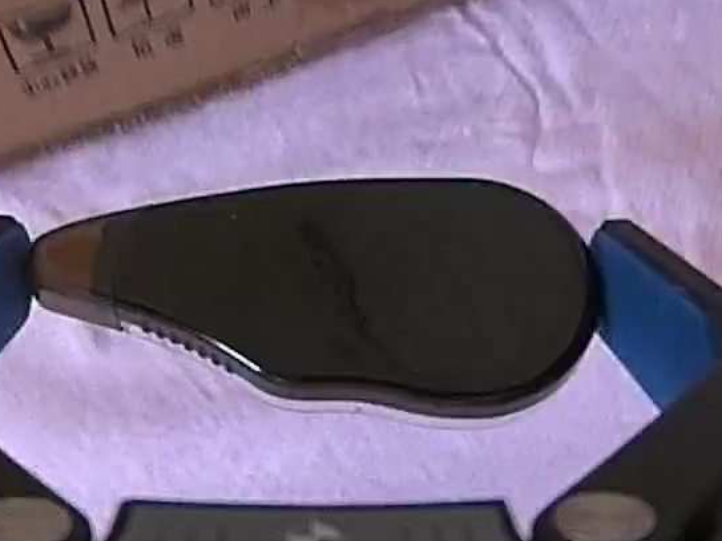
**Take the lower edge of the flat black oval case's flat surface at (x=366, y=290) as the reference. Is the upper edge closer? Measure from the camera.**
Nope

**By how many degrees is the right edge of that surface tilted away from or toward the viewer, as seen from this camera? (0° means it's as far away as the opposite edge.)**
0 degrees

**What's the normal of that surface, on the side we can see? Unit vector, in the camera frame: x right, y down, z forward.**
x=-0.01, y=-0.53, z=-0.85

